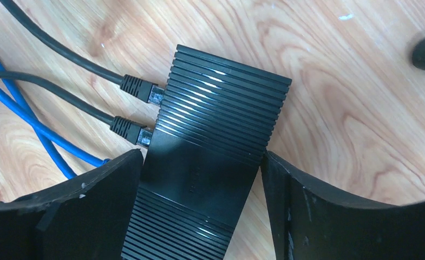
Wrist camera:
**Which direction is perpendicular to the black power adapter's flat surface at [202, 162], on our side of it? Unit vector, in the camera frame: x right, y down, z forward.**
x=-0.16, y=0.10, z=-0.98

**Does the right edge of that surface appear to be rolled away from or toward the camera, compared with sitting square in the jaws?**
toward

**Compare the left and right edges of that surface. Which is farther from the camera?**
left

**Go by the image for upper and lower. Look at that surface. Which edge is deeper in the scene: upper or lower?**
lower

